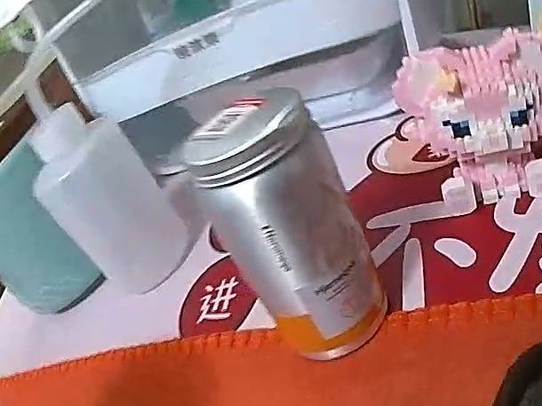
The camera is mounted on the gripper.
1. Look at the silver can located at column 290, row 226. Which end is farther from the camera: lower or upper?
the lower end
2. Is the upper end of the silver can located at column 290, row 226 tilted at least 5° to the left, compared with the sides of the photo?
yes
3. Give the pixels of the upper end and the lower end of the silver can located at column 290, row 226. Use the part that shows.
column 231, row 103 and column 355, row 349
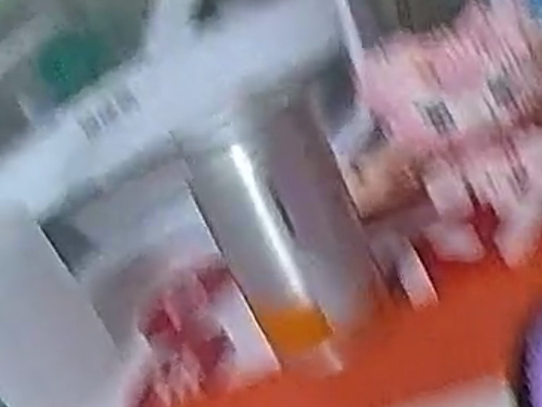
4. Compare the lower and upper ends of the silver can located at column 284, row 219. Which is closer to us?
the upper end
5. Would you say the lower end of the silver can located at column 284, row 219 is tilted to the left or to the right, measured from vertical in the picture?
right
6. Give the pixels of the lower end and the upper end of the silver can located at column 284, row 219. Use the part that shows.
column 342, row 335 and column 231, row 104
